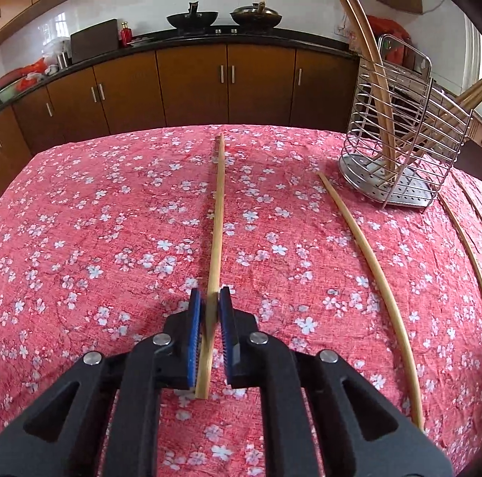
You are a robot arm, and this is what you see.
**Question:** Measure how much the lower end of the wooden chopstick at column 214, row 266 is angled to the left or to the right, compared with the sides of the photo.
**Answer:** 4° to the left

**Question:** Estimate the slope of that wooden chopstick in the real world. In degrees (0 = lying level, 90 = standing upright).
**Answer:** 0°

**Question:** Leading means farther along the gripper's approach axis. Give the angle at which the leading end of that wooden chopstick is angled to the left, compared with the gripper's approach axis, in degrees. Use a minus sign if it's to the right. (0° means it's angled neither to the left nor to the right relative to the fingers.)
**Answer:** -5

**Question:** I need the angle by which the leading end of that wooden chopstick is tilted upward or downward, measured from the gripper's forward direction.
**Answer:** 36° upward

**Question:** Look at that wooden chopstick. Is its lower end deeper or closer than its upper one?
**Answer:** Closer

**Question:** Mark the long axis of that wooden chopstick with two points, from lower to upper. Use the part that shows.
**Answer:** column 203, row 399 and column 224, row 133

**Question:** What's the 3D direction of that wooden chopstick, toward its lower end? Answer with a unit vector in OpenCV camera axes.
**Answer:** x=0.01, y=0.78, z=-0.62

